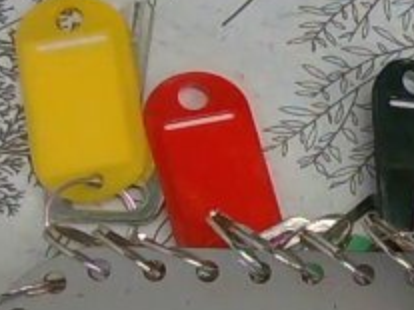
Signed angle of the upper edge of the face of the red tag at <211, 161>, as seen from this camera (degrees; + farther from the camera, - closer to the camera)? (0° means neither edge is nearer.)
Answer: 18
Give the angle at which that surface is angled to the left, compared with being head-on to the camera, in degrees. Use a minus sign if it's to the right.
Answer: 7
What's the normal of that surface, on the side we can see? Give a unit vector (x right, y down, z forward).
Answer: [-0.11, -0.31, -0.95]
